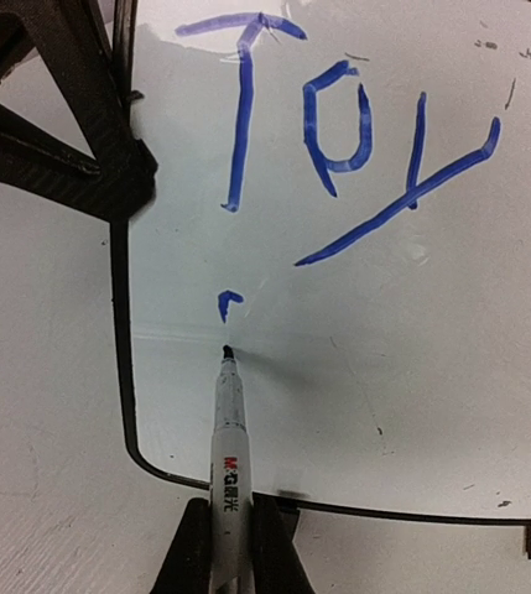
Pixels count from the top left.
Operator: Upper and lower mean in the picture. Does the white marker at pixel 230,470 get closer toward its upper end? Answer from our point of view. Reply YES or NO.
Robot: NO
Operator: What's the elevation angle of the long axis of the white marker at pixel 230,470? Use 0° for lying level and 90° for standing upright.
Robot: 23°
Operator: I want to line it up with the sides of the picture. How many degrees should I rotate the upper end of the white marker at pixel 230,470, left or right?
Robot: turn it 1° right
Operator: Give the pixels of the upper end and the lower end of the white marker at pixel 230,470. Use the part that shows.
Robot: 229,347 and 232,593
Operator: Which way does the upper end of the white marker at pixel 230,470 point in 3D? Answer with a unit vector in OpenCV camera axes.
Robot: (-0.08, -0.55, 0.83)
